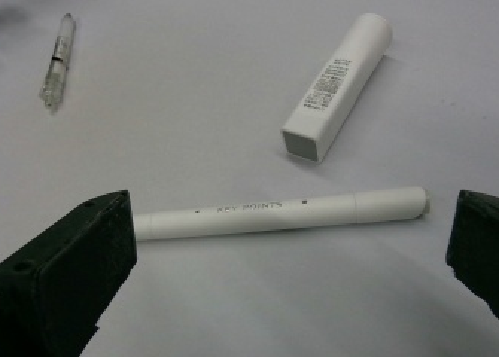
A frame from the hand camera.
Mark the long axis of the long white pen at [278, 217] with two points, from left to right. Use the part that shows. [133, 229] and [429, 203]
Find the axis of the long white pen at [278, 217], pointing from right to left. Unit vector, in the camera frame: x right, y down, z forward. x=-0.96, y=0.11, z=0.24
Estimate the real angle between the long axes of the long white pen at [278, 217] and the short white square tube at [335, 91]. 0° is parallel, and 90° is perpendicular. 58°.
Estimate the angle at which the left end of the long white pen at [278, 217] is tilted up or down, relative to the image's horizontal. 5° down.
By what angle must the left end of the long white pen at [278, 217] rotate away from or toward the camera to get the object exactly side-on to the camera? Turn it 11° toward the camera.
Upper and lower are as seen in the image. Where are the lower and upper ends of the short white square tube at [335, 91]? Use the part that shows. [293, 155] and [383, 17]
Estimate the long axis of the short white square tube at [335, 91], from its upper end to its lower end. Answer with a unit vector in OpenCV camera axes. x=-0.54, y=0.78, z=-0.32
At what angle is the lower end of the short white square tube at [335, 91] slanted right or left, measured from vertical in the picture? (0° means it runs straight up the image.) 33° left.
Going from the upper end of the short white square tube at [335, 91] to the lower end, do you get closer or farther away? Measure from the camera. Closer.
